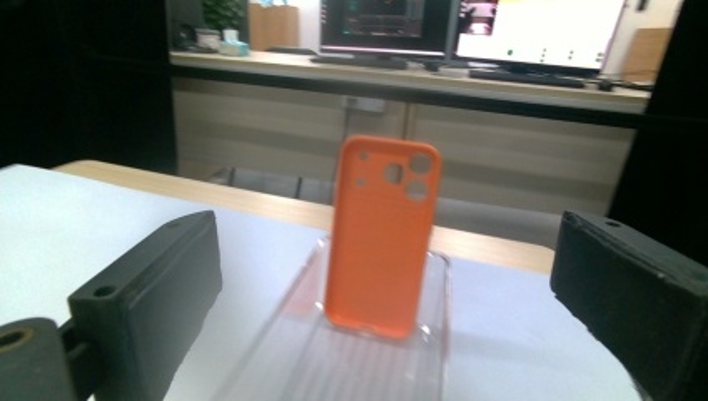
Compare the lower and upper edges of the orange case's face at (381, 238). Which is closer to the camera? upper
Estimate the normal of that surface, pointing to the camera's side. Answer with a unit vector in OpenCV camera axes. [-0.19, 0.17, -0.97]
